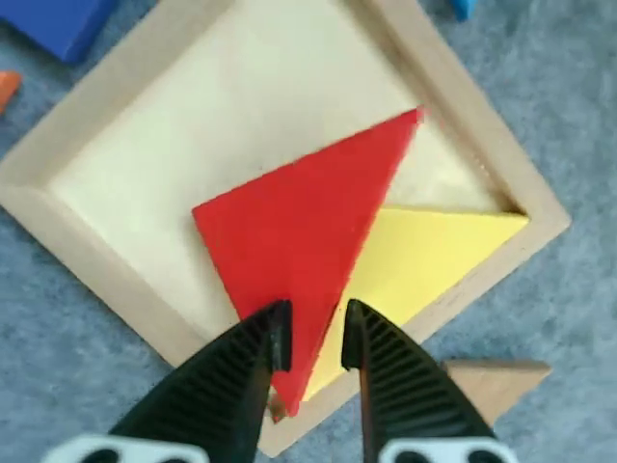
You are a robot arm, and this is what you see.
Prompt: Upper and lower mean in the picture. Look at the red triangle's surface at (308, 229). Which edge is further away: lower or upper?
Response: Lower

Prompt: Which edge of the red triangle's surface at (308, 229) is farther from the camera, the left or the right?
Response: Left

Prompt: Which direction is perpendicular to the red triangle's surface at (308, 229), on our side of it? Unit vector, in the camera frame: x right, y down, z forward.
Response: [-0.40, 0.25, -0.88]

